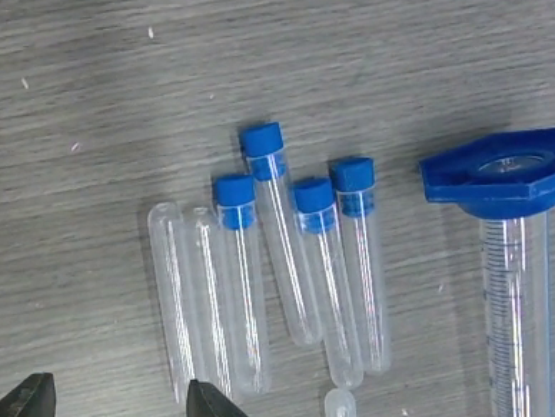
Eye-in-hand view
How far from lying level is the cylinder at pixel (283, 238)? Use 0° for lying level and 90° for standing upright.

3 degrees

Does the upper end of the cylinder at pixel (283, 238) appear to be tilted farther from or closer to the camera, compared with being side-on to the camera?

Closer

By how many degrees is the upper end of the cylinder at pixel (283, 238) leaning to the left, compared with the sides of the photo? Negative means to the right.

12

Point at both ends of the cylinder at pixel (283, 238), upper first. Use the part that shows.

(258, 126) and (307, 347)

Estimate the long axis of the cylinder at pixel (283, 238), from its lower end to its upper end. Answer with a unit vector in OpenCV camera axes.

(-0.22, -0.92, -0.31)

